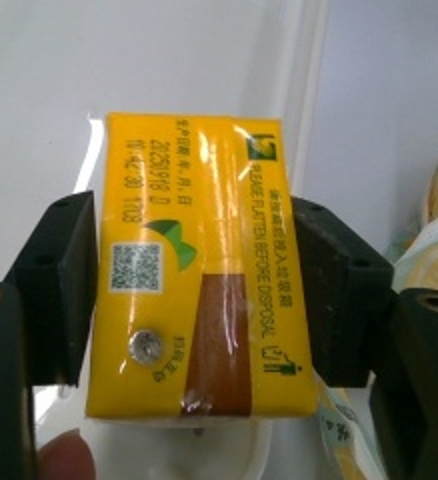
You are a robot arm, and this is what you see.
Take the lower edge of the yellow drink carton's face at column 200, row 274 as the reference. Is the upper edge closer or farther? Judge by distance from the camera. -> farther
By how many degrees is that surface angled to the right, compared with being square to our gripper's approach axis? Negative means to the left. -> 5
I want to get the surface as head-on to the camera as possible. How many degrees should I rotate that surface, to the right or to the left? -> turn it 10 deg left
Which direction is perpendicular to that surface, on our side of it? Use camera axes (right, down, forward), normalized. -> x=0.21, y=-0.36, z=-0.91
